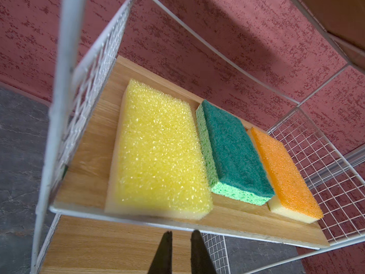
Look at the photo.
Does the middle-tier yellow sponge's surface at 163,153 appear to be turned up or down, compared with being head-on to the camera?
Up
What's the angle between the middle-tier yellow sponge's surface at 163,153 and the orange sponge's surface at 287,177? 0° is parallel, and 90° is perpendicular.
1 degree
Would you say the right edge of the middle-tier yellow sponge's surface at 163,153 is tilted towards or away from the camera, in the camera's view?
Away
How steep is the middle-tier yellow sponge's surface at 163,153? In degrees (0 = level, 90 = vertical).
3 degrees
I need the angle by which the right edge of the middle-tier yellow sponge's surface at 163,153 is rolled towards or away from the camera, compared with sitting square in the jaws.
Away by 28 degrees
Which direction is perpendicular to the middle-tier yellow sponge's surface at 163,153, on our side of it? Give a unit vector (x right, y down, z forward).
(0.48, -0.64, -0.60)
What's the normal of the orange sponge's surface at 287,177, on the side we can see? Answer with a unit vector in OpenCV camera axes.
(0.50, -0.63, -0.59)
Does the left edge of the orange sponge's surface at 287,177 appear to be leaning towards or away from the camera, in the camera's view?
Towards
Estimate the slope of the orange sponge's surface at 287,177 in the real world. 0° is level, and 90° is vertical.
1 degree
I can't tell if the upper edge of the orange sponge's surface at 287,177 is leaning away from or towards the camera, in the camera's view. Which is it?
Away
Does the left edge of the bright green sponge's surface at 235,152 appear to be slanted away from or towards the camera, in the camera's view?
Towards
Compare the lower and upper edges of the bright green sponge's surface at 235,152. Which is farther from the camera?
Upper
